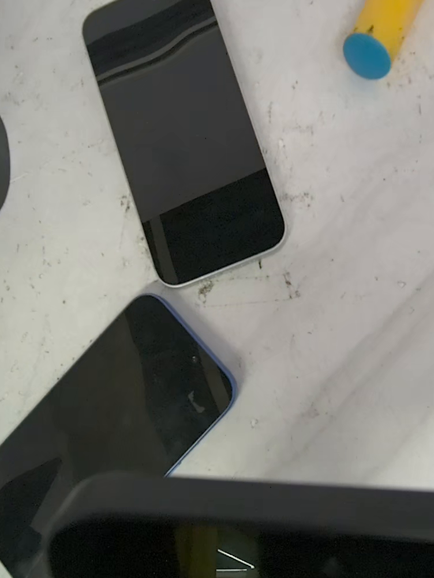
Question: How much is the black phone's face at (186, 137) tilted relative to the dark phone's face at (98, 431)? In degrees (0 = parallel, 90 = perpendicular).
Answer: 2°

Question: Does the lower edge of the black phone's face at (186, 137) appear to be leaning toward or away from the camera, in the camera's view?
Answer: toward

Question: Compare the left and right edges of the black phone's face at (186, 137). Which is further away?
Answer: left

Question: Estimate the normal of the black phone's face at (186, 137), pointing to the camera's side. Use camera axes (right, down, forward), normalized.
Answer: [-0.22, -0.17, -0.96]

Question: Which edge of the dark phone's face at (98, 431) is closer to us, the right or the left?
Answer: right

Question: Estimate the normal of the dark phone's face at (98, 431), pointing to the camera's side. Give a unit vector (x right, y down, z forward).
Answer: [-0.25, -0.15, -0.96]

